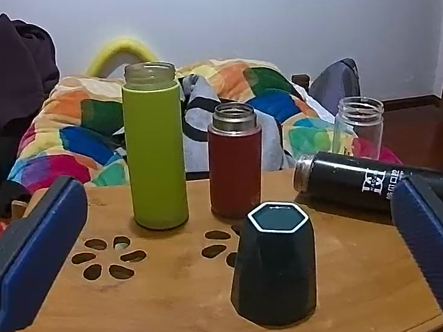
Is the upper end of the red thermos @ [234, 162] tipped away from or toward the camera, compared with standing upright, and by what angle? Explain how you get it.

Ends: upper [233, 102]; lower [236, 221]
Axis, lower to upper (right, down, forward): x=-0.03, y=-0.93, z=-0.38
Up: x=-0.01, y=-0.89, z=-0.46
Result: away from the camera by 5°

